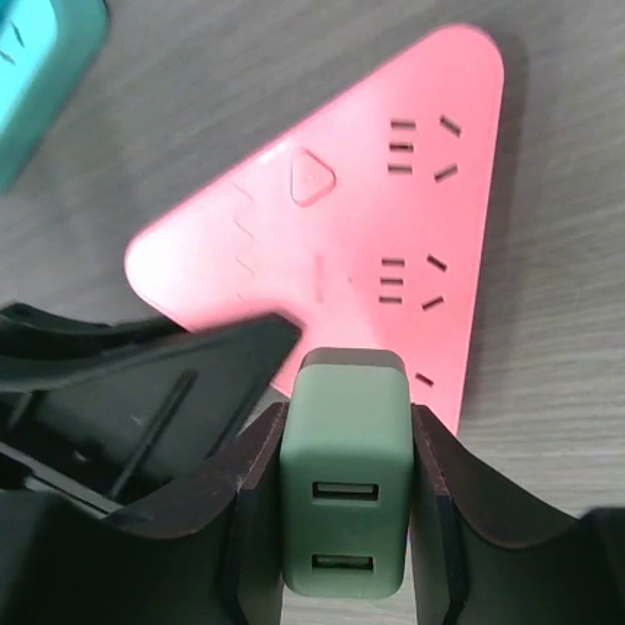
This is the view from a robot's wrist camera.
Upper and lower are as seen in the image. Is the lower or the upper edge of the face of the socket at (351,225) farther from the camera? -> The lower edge.
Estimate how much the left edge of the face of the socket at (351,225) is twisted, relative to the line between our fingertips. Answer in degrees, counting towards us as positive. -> 2
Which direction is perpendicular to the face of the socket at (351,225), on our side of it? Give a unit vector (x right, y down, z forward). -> x=-0.05, y=0.32, z=-0.94
